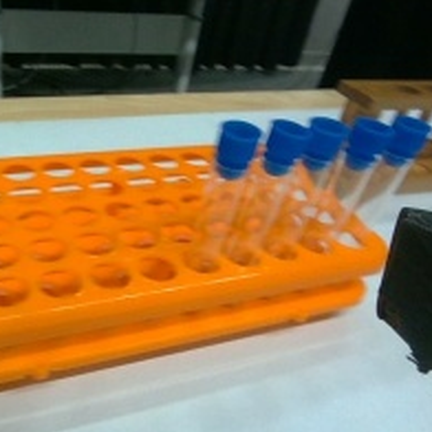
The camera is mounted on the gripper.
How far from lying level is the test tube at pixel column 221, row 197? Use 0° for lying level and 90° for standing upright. 85 deg
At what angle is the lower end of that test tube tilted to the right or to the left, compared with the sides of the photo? left by 16 deg
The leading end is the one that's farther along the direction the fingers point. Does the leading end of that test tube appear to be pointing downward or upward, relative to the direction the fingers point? down
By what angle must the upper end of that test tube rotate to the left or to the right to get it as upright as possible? turn it right by 1 deg
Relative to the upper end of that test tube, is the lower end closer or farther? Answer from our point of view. farther
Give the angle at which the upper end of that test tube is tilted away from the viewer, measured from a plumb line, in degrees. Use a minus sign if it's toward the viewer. -5
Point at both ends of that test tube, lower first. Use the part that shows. column 200, row 271 and column 243, row 121
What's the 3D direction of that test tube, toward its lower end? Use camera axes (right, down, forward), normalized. x=-0.22, y=0.76, z=0.61
